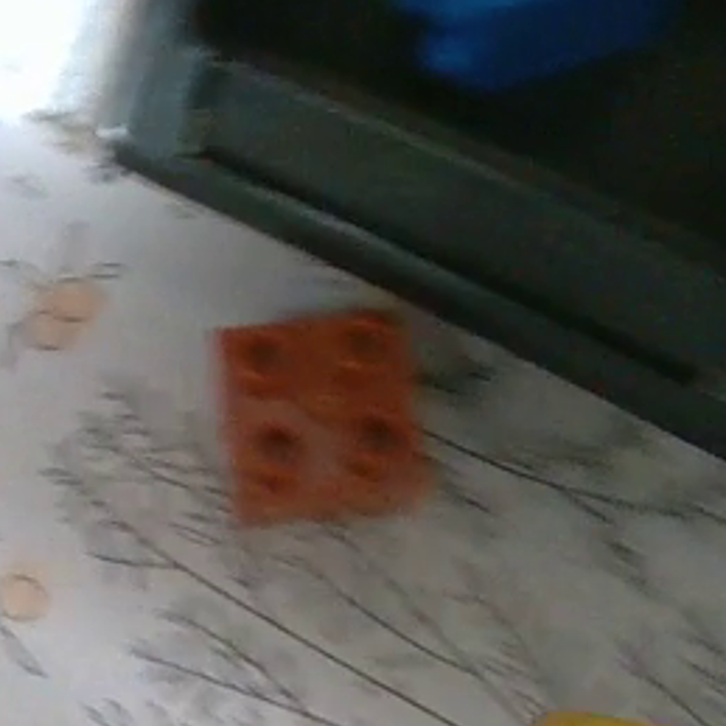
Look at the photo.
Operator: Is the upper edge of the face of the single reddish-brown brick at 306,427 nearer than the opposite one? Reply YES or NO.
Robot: NO
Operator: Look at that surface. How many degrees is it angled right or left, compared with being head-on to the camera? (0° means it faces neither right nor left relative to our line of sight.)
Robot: right by 3°
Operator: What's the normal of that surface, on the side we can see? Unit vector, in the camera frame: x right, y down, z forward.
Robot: [0.10, -0.31, -0.95]
